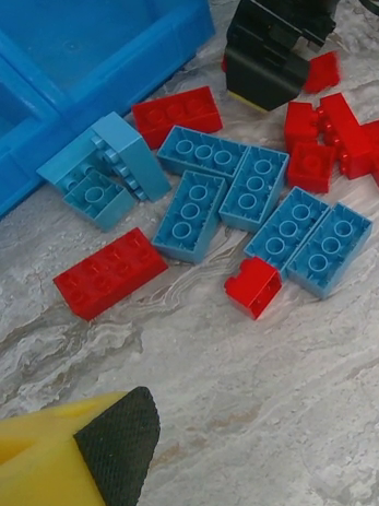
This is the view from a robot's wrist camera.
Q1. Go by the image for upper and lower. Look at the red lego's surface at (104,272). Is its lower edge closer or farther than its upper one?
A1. closer

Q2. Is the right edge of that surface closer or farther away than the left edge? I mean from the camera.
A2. closer

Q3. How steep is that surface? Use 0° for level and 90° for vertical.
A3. 5°

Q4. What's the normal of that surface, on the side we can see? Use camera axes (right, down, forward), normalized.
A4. x=-0.23, y=-0.36, z=-0.90

